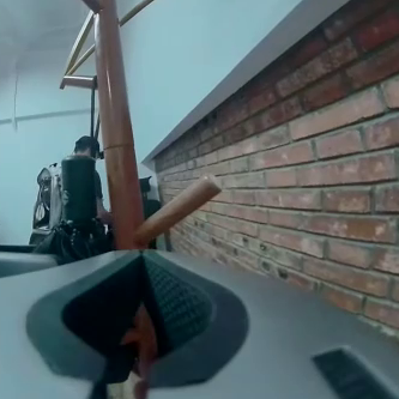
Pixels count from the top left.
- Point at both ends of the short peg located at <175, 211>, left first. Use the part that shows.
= <133, 242> and <216, 178>
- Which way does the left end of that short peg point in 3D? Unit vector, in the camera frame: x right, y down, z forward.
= (-0.72, 0.56, 0.40)
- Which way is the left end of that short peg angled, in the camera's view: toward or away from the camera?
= away
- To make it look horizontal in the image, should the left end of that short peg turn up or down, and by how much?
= turn it up by 37°
